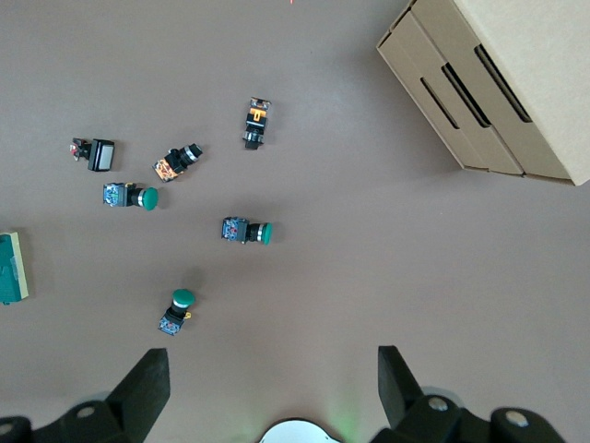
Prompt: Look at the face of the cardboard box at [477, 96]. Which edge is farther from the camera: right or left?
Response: Left

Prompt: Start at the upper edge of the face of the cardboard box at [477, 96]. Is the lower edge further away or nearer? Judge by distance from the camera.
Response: Further away

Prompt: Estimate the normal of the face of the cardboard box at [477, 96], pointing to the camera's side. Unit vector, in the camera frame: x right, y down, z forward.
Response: [-0.77, 0.62, 0.15]

